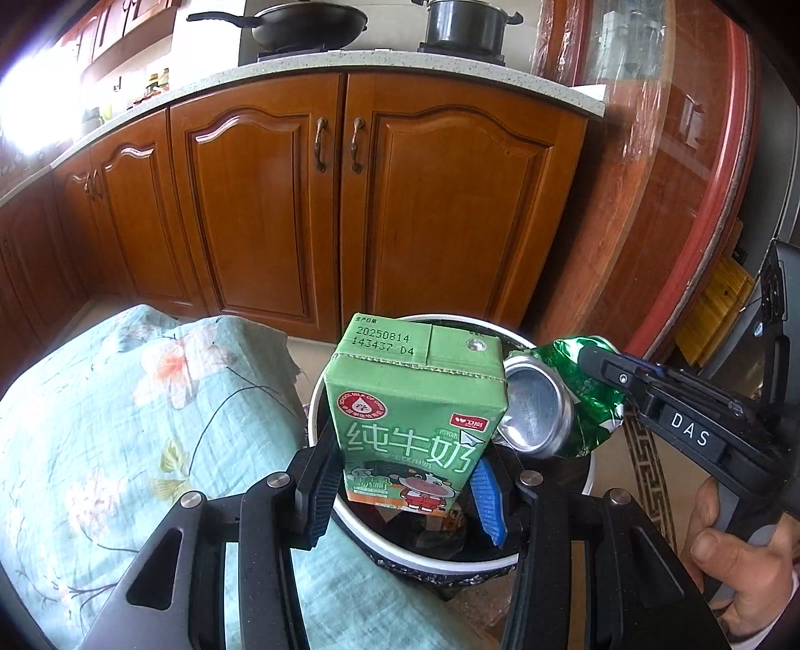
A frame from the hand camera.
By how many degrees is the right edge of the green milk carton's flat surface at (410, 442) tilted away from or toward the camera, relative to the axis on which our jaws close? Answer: 9 degrees toward.
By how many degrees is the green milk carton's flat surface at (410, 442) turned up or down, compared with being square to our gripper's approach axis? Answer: 23 degrees down.
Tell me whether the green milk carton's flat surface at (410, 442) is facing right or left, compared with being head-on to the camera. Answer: Left.
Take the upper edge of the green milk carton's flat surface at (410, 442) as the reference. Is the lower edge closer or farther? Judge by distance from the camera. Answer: Farther.
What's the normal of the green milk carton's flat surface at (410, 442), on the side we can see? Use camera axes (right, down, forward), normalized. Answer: (-0.16, 0.56, -0.81)
